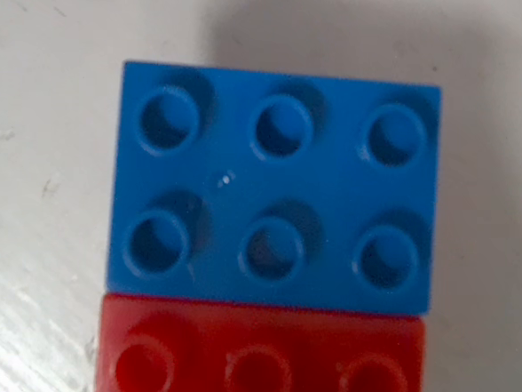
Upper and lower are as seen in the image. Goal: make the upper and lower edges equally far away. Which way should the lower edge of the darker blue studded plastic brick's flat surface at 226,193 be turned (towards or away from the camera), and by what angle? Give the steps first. Normal (right, down, forward): (-0.04, 0.08, -1.00)
Result: turn it 5 degrees towards the camera
